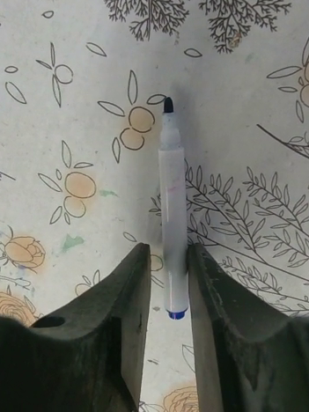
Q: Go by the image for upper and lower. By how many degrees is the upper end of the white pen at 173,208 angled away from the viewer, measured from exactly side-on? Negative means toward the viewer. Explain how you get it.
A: Ends: upper 169,98; lower 178,319
Axis, lower to upper (right, down, forward): (-0.06, -0.94, -0.35)
Result: -23
